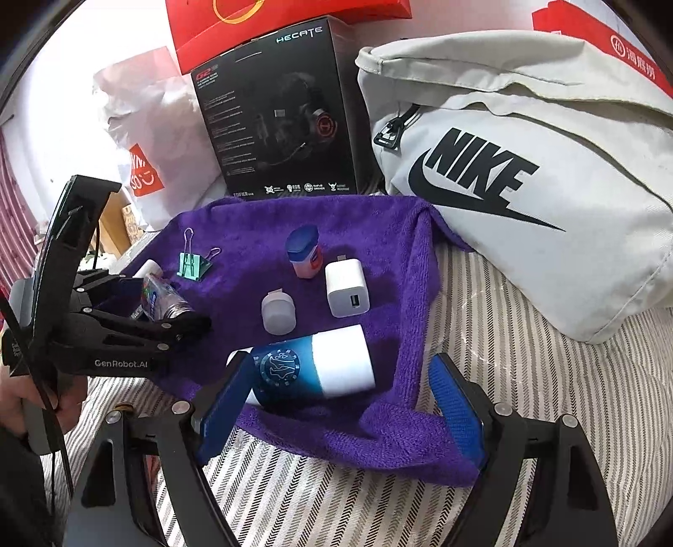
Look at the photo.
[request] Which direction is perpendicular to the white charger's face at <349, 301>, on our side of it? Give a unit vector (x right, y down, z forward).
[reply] [0.05, 0.62, -0.78]
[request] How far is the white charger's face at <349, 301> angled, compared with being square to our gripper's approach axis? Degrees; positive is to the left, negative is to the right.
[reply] -5
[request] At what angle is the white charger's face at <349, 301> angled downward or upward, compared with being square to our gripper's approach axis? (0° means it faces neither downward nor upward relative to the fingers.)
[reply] down by 26 degrees
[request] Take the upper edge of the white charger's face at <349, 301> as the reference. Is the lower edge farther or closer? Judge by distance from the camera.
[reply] farther
